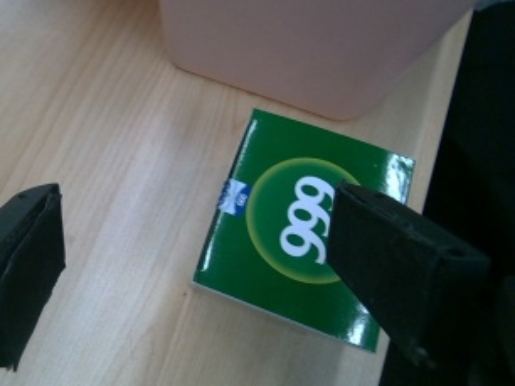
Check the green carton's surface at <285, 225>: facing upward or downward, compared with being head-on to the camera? Up.
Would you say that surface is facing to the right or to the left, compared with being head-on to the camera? Right.
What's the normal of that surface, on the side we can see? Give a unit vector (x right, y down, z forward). (0.21, -0.28, -0.94)
